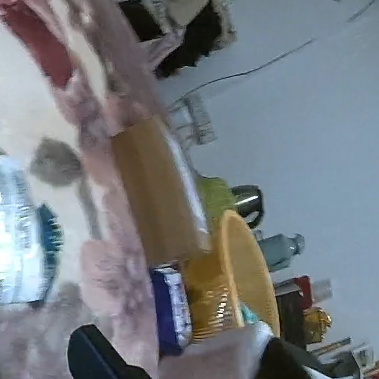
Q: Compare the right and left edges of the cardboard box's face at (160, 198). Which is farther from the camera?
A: left
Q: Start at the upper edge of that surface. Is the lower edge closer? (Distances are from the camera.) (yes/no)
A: yes
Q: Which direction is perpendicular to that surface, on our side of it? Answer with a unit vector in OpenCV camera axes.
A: (-0.16, -0.19, -0.97)
